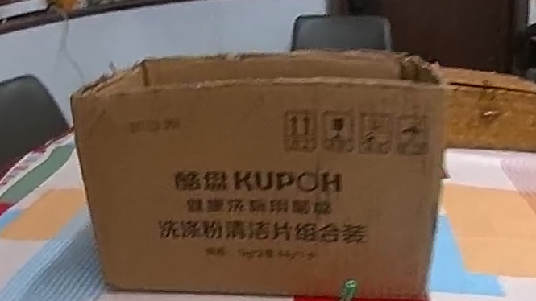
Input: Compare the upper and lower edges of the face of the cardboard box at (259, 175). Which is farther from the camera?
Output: lower
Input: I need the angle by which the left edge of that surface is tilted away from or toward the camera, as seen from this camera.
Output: away by 9°
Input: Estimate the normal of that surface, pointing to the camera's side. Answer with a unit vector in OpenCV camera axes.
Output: x=-0.13, y=0.33, z=-0.94
